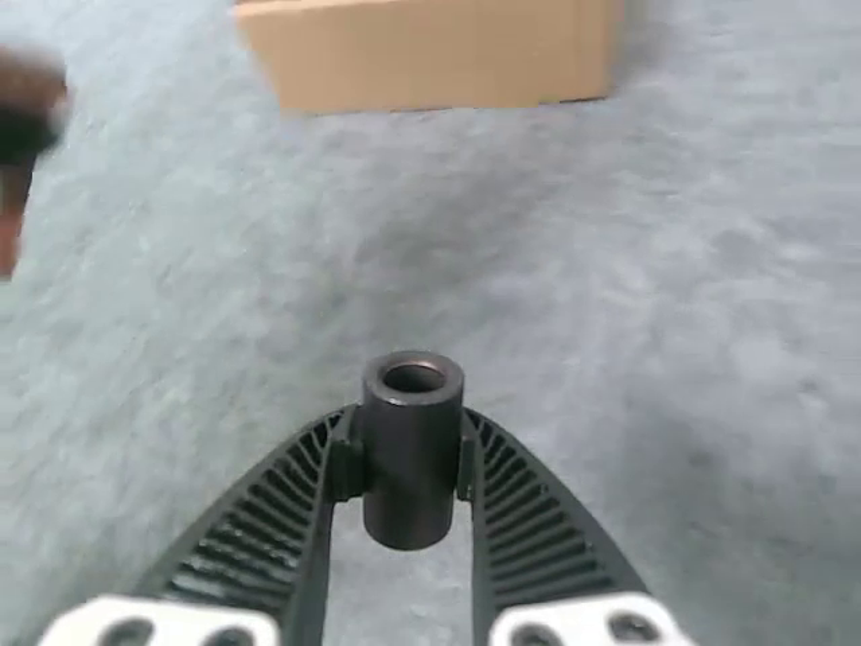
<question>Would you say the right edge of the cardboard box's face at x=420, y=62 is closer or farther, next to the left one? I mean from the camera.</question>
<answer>closer</answer>
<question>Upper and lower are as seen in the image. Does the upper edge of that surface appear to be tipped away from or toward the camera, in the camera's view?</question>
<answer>toward the camera</answer>
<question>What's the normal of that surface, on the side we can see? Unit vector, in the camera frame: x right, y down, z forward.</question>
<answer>x=-0.18, y=0.88, z=-0.44</answer>
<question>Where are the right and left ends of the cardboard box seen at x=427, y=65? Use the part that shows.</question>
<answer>x=612, y=61 and x=241, y=69</answer>
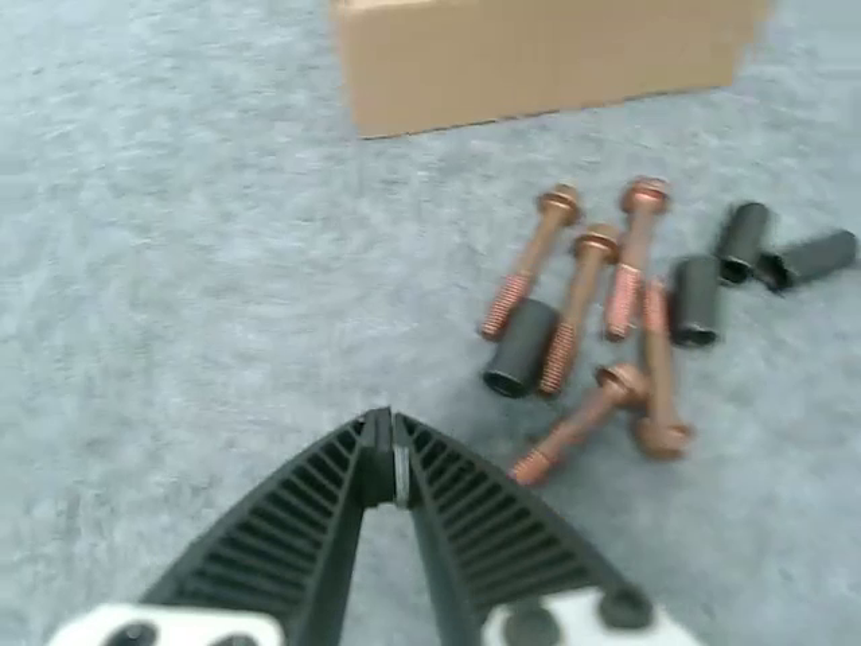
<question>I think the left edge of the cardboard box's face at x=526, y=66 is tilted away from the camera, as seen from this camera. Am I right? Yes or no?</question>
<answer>no</answer>
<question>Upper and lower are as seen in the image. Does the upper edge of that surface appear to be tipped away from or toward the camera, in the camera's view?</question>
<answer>toward the camera</answer>
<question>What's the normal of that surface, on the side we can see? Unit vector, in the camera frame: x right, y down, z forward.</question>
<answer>x=0.18, y=0.87, z=-0.46</answer>
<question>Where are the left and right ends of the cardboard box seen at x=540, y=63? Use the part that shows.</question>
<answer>x=341, y=84 and x=765, y=40</answer>
